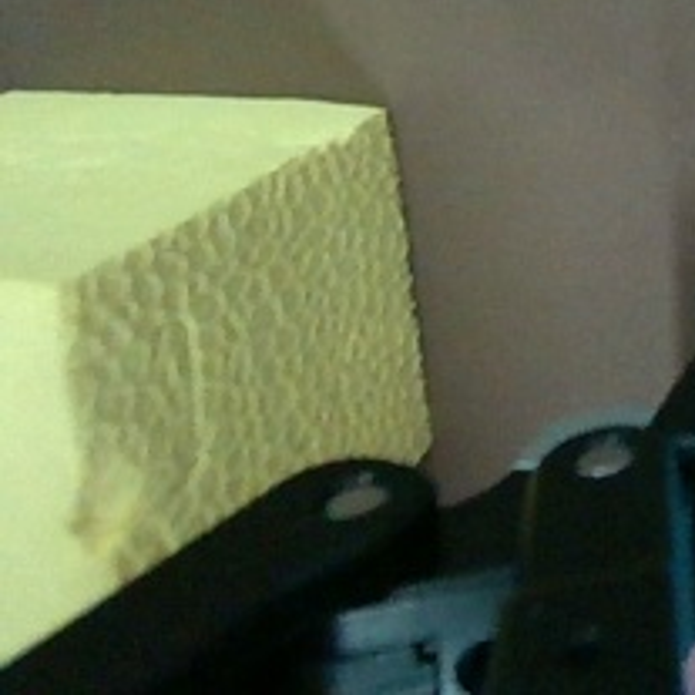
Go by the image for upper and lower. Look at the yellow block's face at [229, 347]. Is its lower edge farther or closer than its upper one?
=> farther
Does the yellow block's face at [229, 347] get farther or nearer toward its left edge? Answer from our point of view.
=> nearer
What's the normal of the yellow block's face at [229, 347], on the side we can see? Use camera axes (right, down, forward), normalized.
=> [0.82, 0.12, -0.56]
